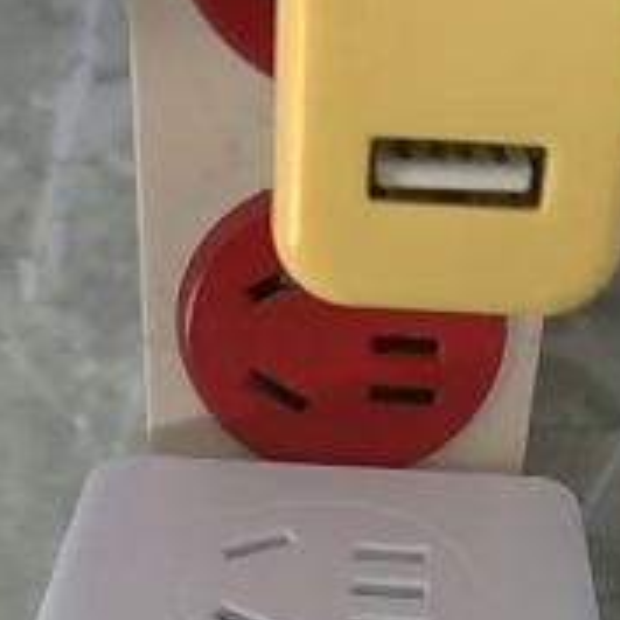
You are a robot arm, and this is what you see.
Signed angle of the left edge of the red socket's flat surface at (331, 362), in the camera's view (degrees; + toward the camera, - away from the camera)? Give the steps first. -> Normal (right, down, forward): [-0.07, 0.44, -0.89]
Result: -4
